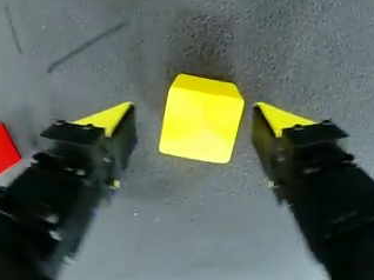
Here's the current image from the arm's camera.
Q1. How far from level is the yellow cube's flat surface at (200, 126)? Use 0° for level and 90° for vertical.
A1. 1°

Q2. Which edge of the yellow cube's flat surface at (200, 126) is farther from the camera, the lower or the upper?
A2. Lower

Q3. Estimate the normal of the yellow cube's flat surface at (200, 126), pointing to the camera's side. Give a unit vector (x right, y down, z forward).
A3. [-0.05, 0.43, -0.90]

